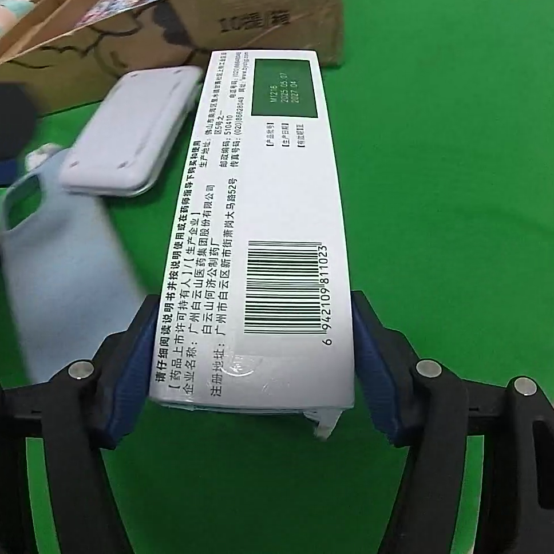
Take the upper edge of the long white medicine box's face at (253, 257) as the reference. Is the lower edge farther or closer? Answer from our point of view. closer
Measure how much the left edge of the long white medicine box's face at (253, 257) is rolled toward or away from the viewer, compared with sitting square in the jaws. away by 1°
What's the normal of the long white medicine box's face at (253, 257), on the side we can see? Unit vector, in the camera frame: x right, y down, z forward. x=0.04, y=-0.40, z=-0.91
